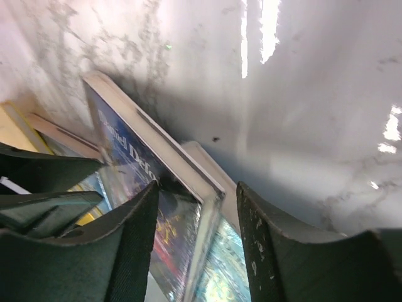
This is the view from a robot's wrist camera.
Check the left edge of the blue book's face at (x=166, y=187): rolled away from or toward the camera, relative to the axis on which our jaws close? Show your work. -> Normal (right, down, forward): (-0.74, 0.40, -0.54)
Line between the fingertips: (1.00, -0.01, 0.01)
Result: Away
